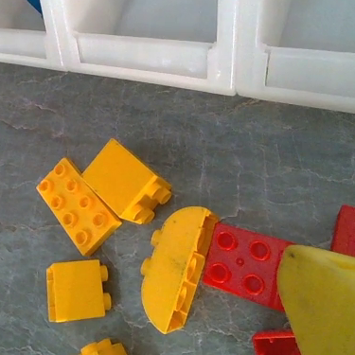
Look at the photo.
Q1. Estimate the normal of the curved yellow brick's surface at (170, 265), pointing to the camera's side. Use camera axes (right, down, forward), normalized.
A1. (-0.26, -0.20, -0.94)

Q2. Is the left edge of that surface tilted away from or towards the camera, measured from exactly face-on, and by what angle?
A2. away from the camera by 16°

